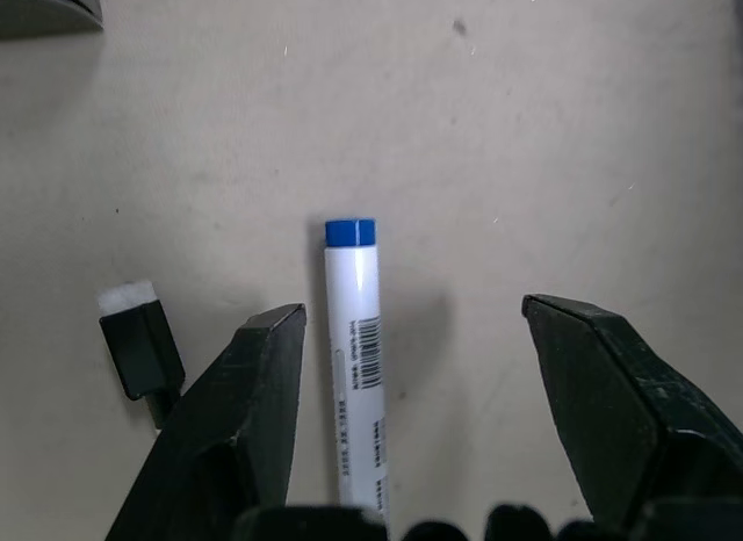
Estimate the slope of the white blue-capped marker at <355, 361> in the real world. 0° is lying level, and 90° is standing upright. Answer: 1 degree
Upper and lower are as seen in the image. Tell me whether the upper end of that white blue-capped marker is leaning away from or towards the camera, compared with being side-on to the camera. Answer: Towards the camera
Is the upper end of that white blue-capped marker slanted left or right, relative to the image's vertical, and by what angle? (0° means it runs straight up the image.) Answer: 4 degrees left
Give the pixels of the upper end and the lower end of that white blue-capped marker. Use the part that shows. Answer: <346, 219> and <366, 521>
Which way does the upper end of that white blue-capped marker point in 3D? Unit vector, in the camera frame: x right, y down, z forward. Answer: [-0.06, -0.99, -0.10]
